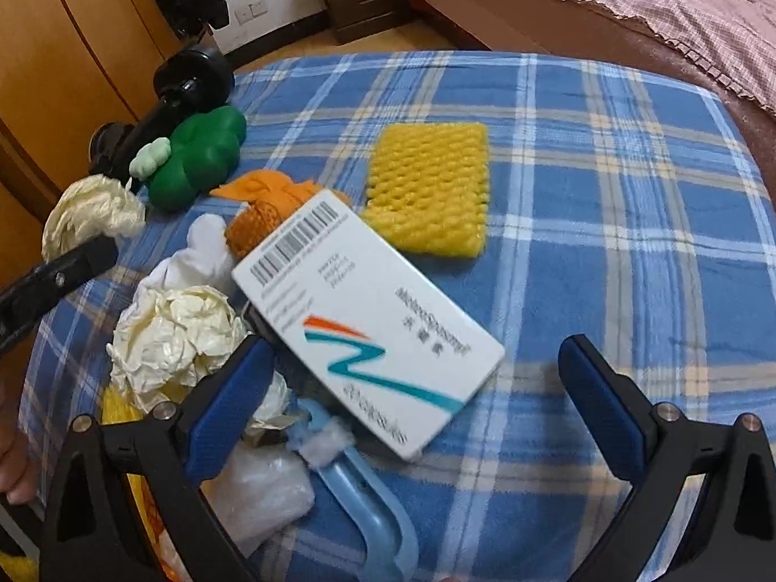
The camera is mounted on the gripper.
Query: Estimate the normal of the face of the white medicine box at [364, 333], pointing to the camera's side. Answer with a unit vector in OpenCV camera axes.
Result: (-0.03, -0.28, -0.96)
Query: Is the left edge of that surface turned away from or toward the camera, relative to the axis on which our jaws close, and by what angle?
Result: 2° toward the camera
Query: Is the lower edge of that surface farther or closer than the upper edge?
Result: Closer
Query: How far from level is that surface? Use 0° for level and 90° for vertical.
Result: 15°
